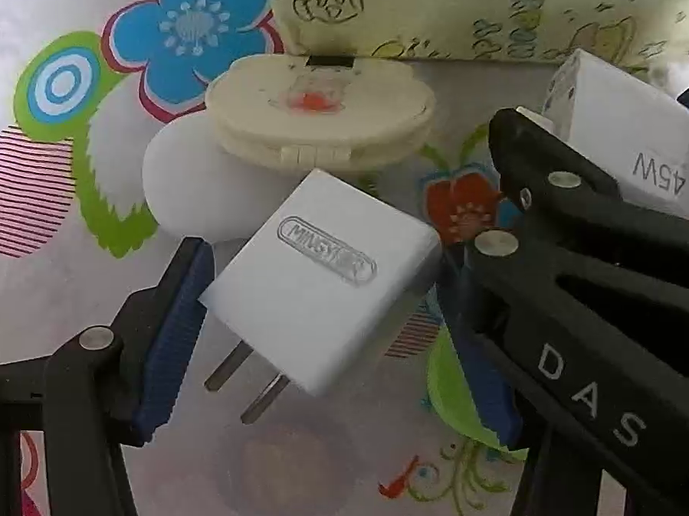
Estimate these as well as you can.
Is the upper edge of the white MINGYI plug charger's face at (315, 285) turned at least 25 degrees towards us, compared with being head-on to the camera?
no
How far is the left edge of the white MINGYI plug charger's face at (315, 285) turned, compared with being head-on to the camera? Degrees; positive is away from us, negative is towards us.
14
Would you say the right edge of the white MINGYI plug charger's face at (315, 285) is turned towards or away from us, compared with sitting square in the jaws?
towards
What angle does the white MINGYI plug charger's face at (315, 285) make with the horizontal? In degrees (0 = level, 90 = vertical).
16 degrees
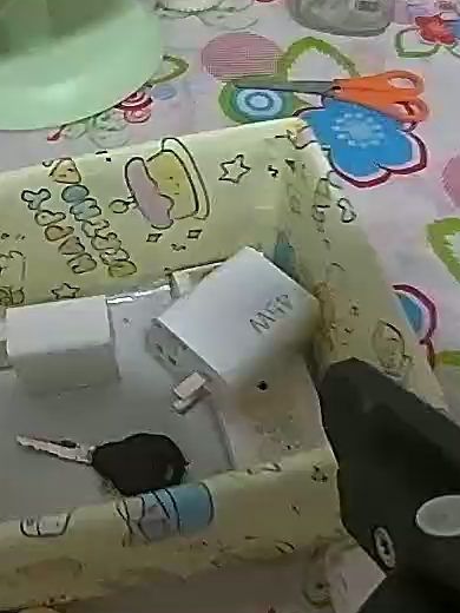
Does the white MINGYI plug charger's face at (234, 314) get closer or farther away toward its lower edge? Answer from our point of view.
closer
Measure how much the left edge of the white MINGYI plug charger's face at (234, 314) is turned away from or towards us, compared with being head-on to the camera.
5 degrees towards
